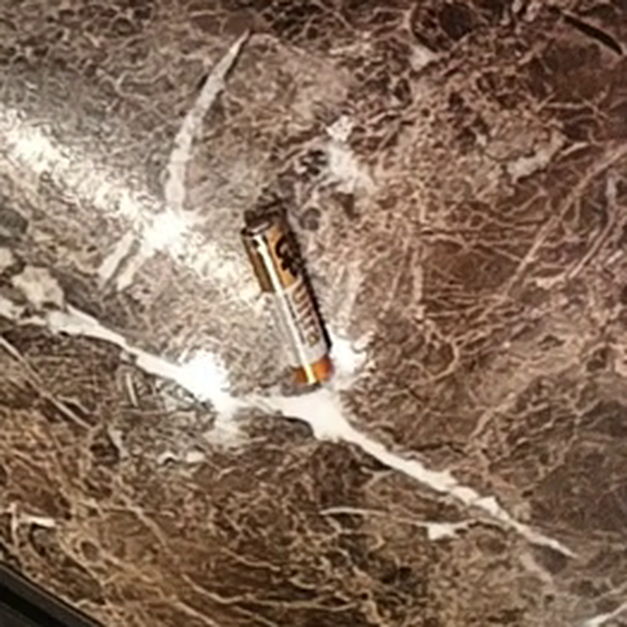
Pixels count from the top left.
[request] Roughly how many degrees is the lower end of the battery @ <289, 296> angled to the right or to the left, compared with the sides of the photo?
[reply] 20° right
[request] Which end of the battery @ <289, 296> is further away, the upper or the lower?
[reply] lower
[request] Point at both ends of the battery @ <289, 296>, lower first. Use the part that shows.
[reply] <319, 385> and <257, 209>
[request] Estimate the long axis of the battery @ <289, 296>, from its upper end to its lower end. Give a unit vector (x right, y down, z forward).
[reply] [0.31, 0.84, 0.44]
